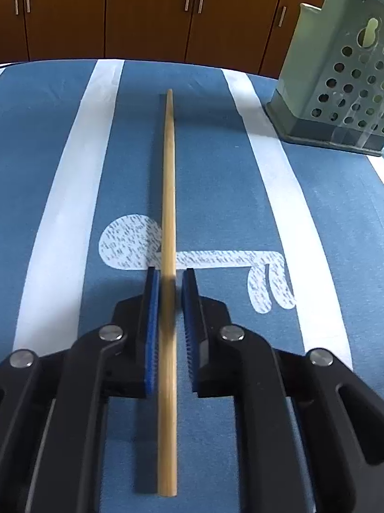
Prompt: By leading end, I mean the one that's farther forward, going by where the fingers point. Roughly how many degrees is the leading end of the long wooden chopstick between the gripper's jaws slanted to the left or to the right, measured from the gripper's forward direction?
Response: 0 degrees

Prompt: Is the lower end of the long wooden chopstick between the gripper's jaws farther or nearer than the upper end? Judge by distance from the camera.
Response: nearer

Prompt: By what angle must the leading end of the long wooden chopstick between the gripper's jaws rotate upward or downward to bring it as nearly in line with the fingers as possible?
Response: turn it 35 degrees down

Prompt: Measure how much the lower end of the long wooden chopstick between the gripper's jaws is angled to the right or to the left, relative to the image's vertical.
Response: 0 degrees

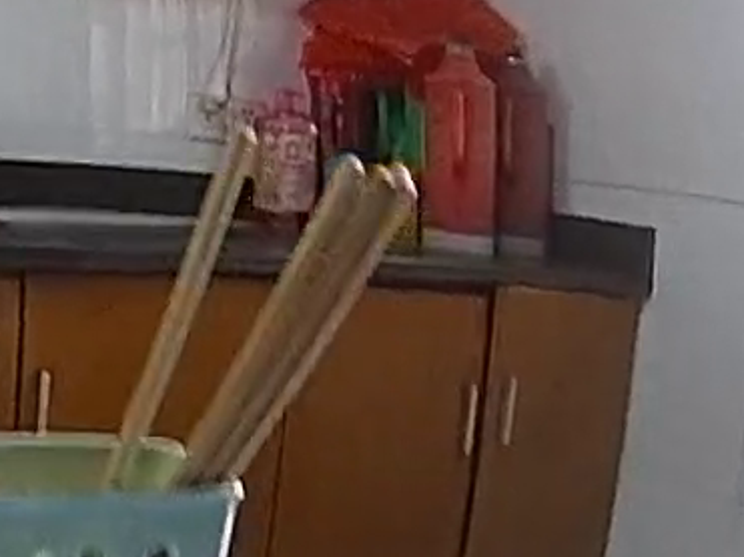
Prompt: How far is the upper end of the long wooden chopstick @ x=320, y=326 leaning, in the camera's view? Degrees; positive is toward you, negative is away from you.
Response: 15

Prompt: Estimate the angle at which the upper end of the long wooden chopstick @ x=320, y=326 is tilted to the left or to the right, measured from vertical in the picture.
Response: 29 degrees right

